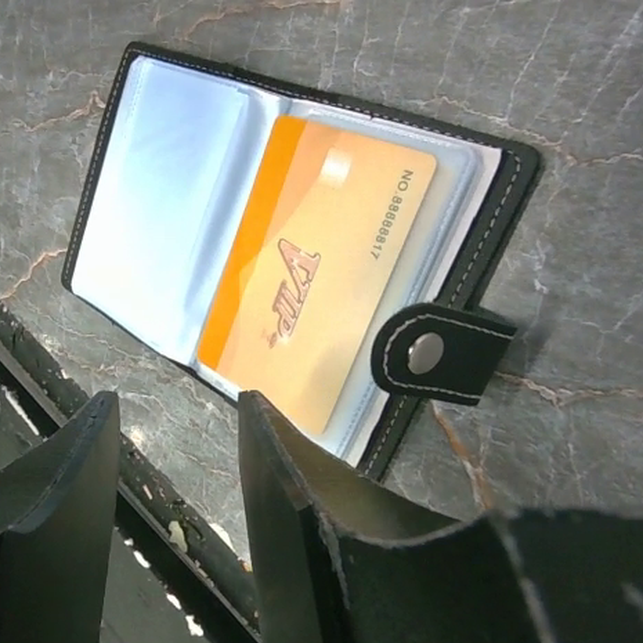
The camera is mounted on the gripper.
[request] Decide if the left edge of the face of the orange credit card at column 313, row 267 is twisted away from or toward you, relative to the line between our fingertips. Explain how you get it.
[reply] Normal (right, down, forward): x=-0.46, y=0.02, z=-0.89
Line between the fingertips: x=0.98, y=0.00, z=0.22
Result: Away
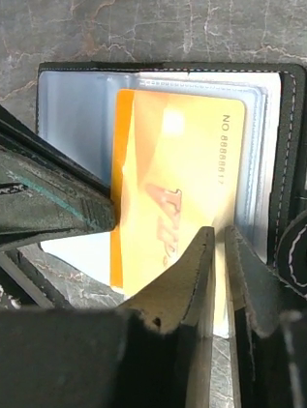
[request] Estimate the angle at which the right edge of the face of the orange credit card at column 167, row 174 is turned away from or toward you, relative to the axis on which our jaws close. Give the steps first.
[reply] Normal (right, down, forward): x=-0.68, y=0.14, z=-0.72
Line between the fingertips: x=0.99, y=0.00, z=-0.17
Result: 33 deg toward
